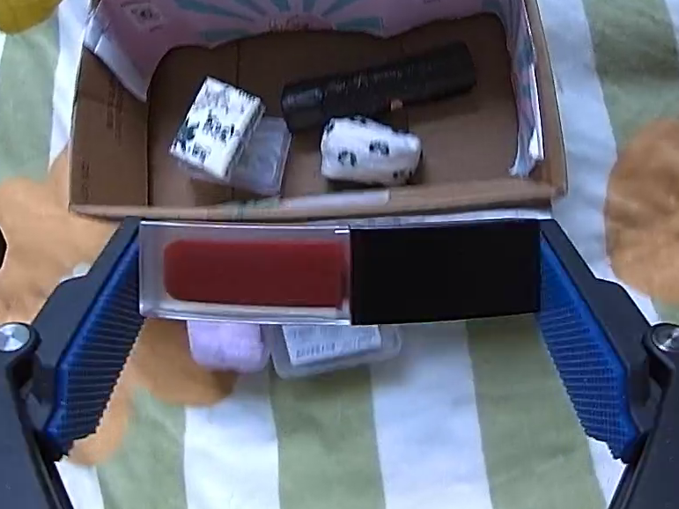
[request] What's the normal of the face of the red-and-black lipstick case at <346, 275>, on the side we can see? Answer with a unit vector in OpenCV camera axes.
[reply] (0.00, -0.01, -1.00)
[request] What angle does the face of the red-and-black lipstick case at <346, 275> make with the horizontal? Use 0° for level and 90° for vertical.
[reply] 8°.
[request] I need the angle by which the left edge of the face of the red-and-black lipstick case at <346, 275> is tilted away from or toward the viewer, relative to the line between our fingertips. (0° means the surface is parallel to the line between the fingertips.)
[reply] 0°.
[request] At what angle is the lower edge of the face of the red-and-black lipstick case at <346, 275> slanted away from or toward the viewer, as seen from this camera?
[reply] Away by 2°.
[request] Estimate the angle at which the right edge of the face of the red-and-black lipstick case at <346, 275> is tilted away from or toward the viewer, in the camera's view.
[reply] Away by 1°.
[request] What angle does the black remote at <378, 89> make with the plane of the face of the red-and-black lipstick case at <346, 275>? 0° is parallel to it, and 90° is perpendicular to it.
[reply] 10°.
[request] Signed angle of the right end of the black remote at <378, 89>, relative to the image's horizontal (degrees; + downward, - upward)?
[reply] -12
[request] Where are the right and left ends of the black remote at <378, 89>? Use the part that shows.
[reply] <475, 68> and <280, 110>
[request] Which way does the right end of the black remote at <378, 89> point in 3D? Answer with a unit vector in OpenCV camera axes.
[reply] (0.97, -0.17, -0.16)
